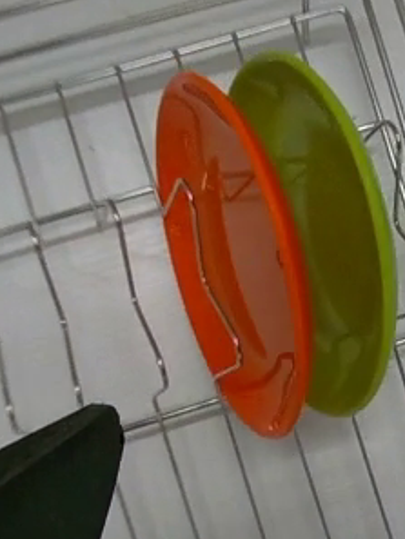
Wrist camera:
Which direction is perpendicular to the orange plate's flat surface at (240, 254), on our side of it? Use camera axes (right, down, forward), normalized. x=-0.94, y=0.25, z=-0.25
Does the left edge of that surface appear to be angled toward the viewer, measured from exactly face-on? no
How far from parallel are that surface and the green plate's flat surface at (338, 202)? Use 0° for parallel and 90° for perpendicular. 4 degrees
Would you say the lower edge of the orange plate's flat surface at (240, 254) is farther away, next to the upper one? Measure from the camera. yes
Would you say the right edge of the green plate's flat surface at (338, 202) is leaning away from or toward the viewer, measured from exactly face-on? toward
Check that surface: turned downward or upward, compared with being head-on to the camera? down
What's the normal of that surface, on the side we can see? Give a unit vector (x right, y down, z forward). x=-0.94, y=0.19, z=-0.29
